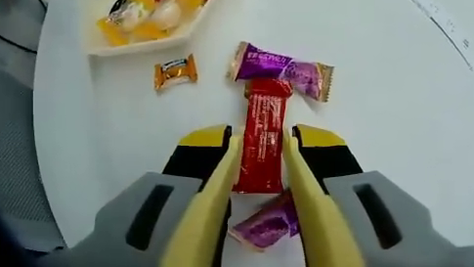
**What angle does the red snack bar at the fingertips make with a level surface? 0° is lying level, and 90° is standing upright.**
1 degree

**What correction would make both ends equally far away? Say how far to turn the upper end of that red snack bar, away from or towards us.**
turn it towards us by 7 degrees

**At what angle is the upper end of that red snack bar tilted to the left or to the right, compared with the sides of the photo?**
right by 4 degrees

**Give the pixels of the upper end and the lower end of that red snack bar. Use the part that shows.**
x=267, y=79 and x=258, y=194

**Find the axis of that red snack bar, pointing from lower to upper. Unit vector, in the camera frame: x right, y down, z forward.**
x=0.12, y=-0.99, z=0.13

